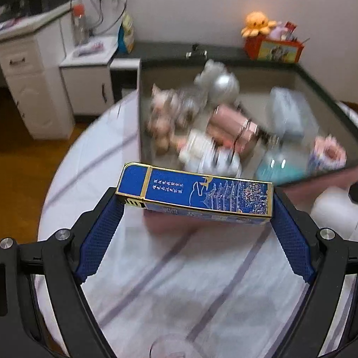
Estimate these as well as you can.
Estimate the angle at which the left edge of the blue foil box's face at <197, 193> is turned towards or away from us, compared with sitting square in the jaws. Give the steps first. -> Normal (right, down, forward): [0.02, -0.45, -0.89]
Line between the fingertips: [1.00, 0.01, -0.05]
Result: towards us by 4°
